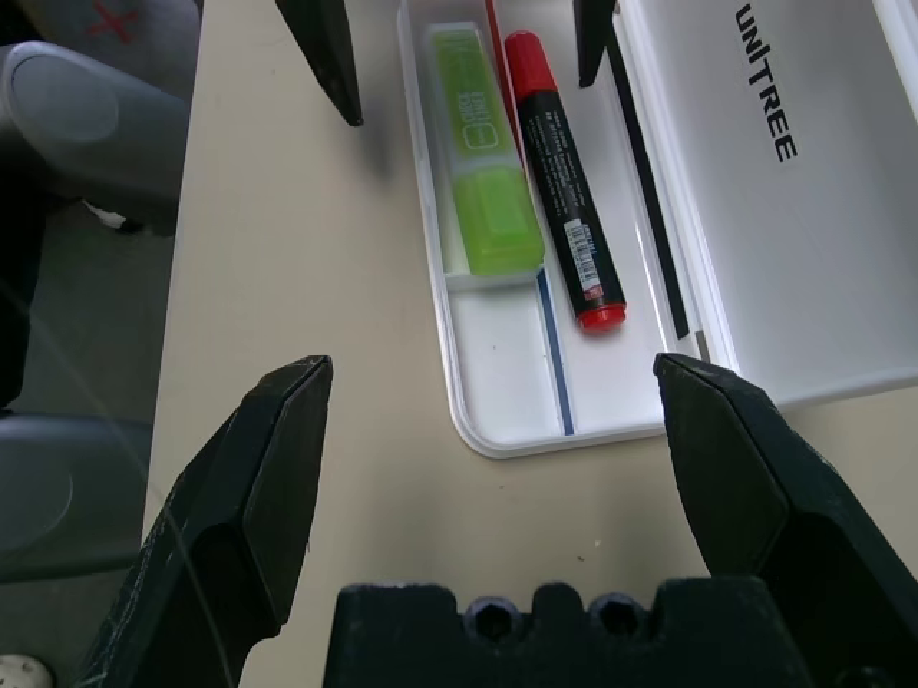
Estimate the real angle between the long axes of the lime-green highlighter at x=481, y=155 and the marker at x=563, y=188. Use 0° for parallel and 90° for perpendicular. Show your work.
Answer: Ends: lower x=508, y=276; upper x=450, y=19
Axis, upper to lower (right, down, forward): [0.16, 0.92, -0.37]
Other ends: upper x=516, y=32; lower x=606, y=331
Other axis, lower to upper: [-0.22, -0.95, 0.22]
Result: 9 degrees.
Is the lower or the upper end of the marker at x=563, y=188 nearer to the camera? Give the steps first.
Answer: Ends: upper x=516, y=32; lower x=606, y=331
Axis, lower to upper (right, down, forward): [-0.22, -0.95, 0.22]
Result: The lower end.
